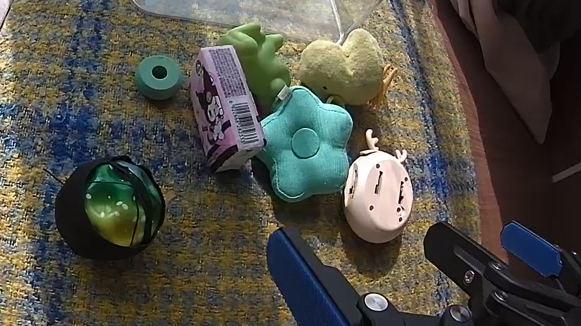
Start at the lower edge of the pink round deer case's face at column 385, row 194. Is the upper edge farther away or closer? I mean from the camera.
Farther away
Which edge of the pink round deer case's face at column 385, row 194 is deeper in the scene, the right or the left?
Right
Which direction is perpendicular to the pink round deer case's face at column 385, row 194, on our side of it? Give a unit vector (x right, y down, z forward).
(0.37, -0.23, -0.90)
